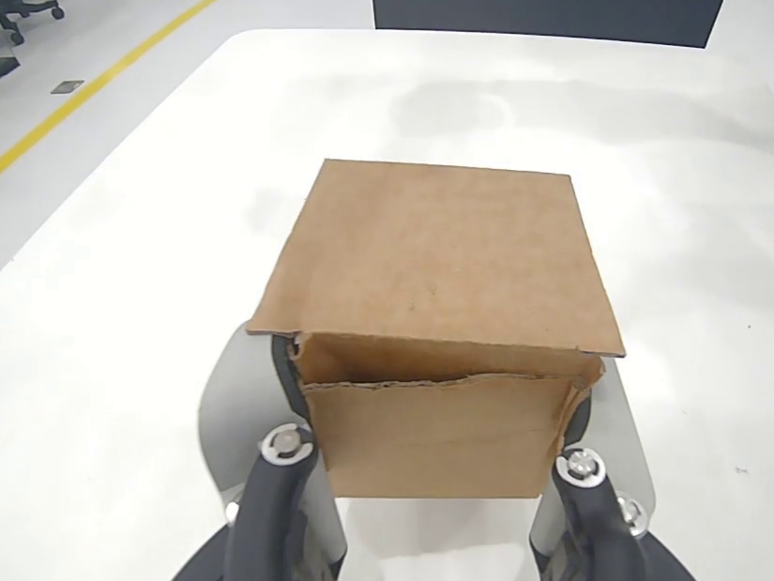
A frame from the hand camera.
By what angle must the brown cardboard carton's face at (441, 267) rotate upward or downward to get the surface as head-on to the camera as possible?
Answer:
turn it 52° downward
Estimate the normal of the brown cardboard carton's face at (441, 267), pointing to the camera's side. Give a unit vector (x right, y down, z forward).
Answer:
[-0.05, -0.76, -0.65]
